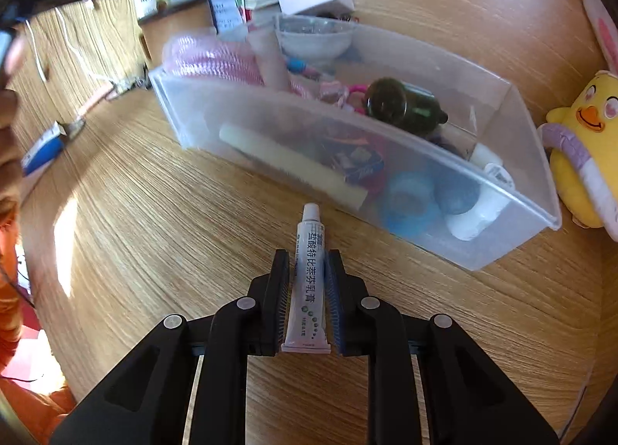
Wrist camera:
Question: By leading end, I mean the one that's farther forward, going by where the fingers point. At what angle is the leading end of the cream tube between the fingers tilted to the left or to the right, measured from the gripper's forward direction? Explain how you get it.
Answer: Ends: upper (310, 203); lower (305, 353)
Axis, lower to upper (right, down, forward): [0.03, -0.79, 0.61]
Fingers: [-0.02, -0.35, 0.94]
Result: 3° to the right

